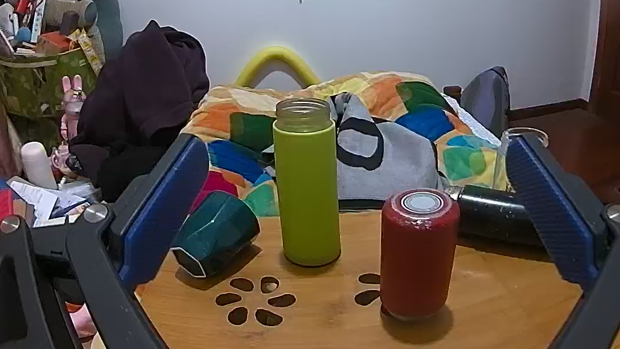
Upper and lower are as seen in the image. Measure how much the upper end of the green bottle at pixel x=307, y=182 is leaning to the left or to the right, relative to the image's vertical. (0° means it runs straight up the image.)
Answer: Left by 1 degree
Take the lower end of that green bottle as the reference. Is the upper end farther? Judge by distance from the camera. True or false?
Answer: False
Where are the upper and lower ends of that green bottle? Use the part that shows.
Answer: x=307, y=98 and x=310, y=266
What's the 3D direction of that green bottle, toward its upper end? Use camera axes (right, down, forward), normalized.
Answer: [0.00, -0.90, -0.44]
